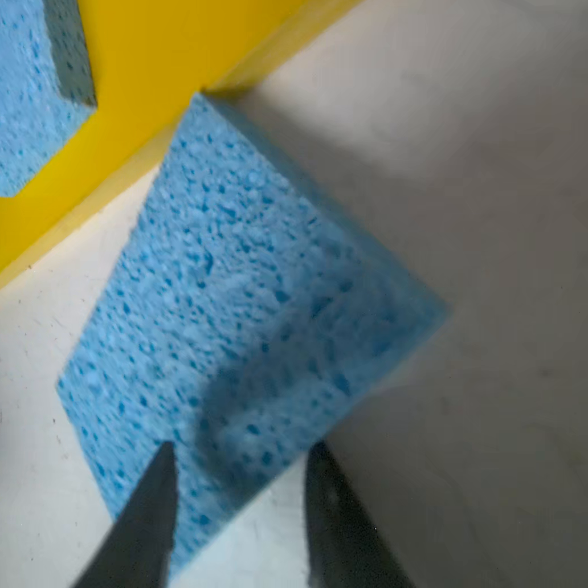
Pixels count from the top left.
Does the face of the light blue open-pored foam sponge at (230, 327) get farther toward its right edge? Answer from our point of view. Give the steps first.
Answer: Normal (right, down, forward): x=-0.50, y=0.14, z=-0.85
Result: no
